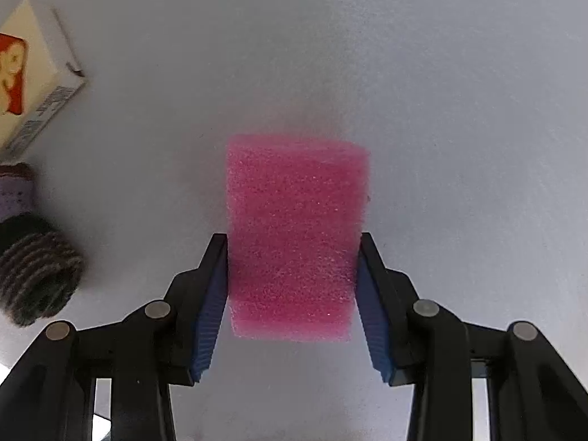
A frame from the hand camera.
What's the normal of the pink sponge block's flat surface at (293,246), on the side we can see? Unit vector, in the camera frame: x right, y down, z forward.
(-0.01, 0.30, -0.96)
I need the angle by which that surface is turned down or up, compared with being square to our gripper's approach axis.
8 deg up
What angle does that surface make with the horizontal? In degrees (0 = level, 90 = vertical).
2 deg
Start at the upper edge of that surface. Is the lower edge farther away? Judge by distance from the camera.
Yes
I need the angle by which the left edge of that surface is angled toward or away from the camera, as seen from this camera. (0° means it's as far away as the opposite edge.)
1 deg away
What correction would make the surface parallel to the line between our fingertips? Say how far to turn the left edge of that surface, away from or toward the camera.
Turn it 1 deg toward the camera
